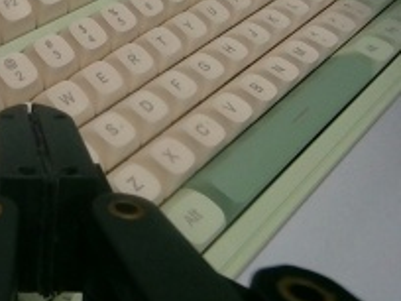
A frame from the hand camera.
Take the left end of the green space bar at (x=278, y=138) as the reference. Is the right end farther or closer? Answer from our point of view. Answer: farther
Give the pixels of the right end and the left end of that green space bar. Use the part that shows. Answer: (x=366, y=57) and (x=204, y=206)
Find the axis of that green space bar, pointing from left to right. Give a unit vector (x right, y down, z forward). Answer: (0.52, -0.48, 0.71)
